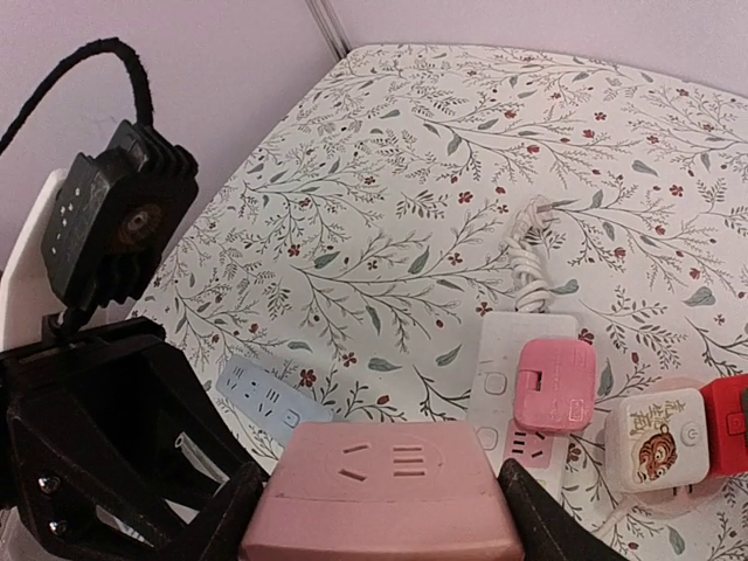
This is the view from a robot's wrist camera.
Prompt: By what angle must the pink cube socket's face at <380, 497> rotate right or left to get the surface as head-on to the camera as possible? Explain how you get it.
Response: Normal (right, down, forward): [-0.02, -0.99, -0.10]
Result: Turn it 2 degrees right

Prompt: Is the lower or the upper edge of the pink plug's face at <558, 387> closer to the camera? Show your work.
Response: Normal (right, down, forward): [-0.40, -0.51, -0.76]
Result: The lower edge

